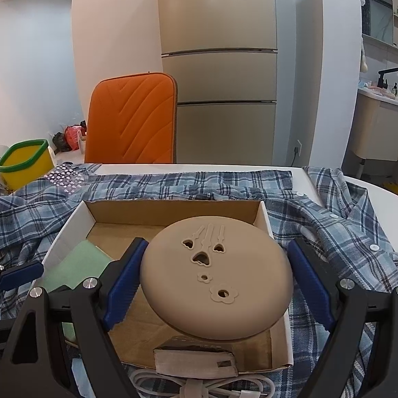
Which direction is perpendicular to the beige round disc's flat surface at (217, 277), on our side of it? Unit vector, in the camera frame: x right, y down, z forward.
x=0.03, y=-0.83, z=-0.56

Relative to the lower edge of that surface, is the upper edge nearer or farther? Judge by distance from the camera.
Farther.

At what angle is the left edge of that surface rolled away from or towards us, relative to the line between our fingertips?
4 deg towards.

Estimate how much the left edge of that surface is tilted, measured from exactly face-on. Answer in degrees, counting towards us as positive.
5

